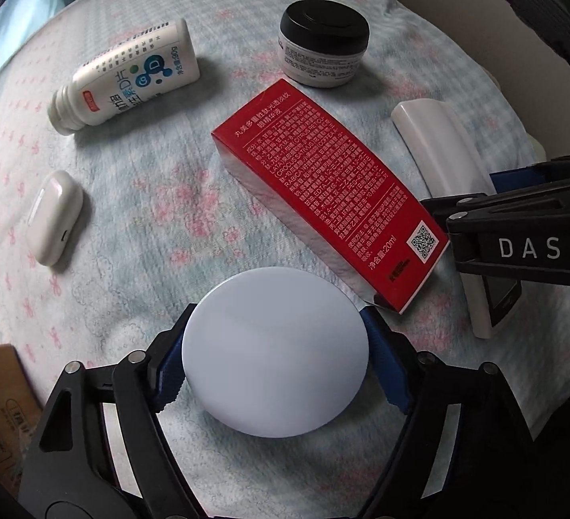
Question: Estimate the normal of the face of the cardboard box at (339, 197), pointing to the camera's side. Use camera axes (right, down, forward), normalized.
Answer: x=0.11, y=-0.05, z=-0.99

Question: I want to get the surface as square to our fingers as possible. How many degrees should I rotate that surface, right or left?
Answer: Turn it 5° left.

